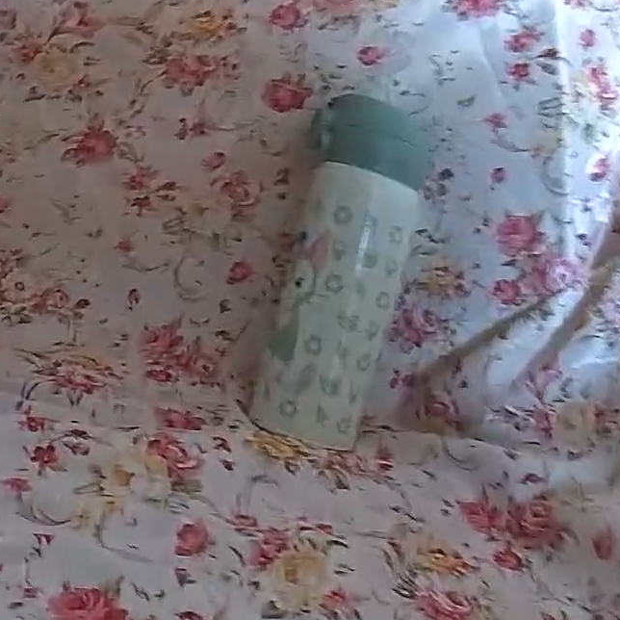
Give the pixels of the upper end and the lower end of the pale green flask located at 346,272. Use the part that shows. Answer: 387,101 and 293,441
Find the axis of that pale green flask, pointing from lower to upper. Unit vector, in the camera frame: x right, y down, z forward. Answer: x=0.31, y=-0.95, z=-0.03
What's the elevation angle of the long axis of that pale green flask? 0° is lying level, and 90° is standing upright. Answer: 73°
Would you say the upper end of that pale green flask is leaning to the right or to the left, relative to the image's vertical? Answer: Right
